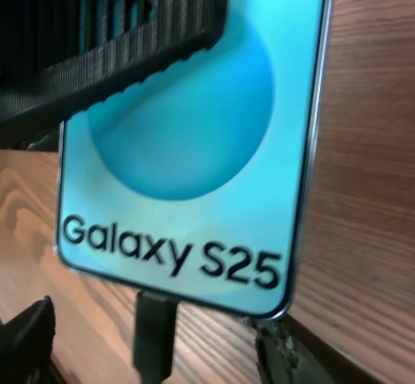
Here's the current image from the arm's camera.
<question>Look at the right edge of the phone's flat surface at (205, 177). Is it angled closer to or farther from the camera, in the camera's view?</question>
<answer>closer</answer>
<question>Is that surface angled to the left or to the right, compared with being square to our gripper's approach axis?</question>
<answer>left</answer>
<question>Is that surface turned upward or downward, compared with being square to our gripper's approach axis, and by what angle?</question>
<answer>up by 23 degrees</answer>
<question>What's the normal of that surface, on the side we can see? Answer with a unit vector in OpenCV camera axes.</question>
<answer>(-0.29, 0.03, -0.96)</answer>
